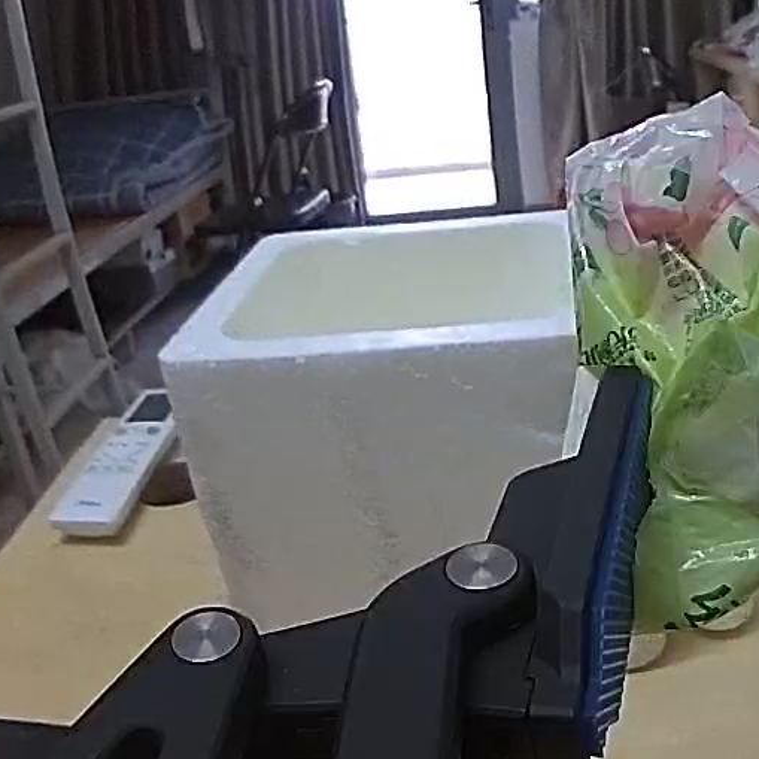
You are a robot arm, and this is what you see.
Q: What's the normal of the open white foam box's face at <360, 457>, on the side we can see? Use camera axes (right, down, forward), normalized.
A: x=-0.13, y=0.41, z=-0.90
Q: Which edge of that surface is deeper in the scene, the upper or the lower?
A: Lower.
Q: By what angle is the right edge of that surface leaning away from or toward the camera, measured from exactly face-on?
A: Toward by 10 degrees.
